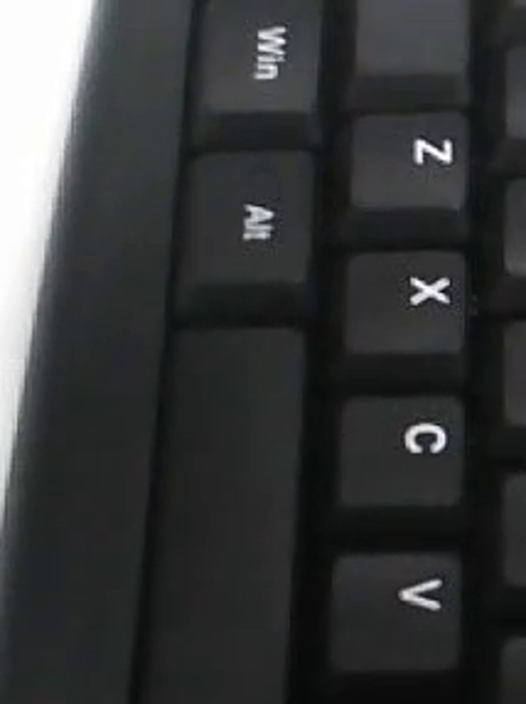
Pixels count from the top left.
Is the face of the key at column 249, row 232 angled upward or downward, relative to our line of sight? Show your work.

Normal (right, down, forward): (-0.31, -0.41, -0.86)
Result: up

